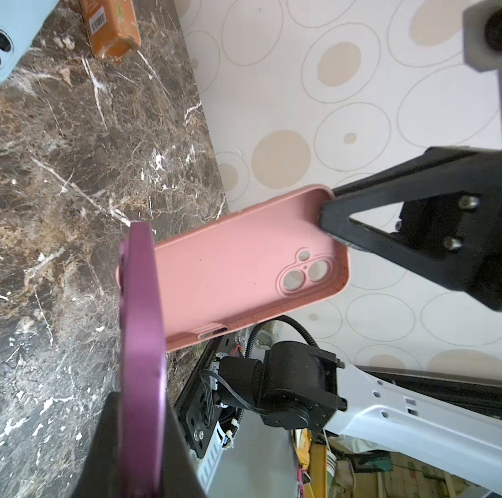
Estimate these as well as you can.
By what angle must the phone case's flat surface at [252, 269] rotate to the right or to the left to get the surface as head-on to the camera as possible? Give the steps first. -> Normal (right, down, forward): (0.34, 0.37, -0.87)
Result: Turn it 22 deg left.
